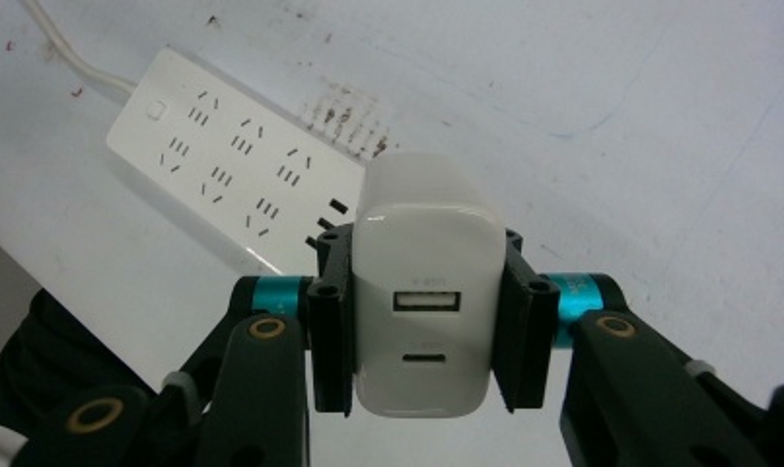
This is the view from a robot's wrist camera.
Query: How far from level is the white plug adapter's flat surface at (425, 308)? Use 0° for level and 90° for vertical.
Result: 29 degrees
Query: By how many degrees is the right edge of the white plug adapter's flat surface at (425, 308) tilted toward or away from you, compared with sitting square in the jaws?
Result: 0 degrees
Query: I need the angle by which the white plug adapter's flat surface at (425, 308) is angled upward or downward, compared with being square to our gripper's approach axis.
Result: 2 degrees down
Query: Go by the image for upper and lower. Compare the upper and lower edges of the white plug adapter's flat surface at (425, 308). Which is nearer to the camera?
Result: Upper
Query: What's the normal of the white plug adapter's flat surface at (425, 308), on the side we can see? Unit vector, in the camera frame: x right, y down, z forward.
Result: [0.06, 0.33, -0.94]
